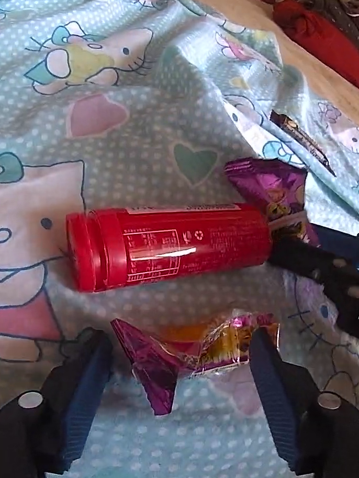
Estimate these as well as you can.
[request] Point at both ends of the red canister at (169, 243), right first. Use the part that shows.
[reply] (270, 234) and (68, 254)
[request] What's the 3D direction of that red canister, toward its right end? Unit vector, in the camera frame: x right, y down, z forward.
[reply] x=0.86, y=-0.08, z=0.50
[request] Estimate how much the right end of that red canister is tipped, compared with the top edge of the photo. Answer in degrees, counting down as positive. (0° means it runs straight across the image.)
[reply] -6
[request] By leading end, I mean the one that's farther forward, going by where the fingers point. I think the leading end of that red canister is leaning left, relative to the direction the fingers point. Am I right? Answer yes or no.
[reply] No
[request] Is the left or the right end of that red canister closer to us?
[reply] Left
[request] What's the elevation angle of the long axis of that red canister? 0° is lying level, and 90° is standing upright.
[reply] 0°
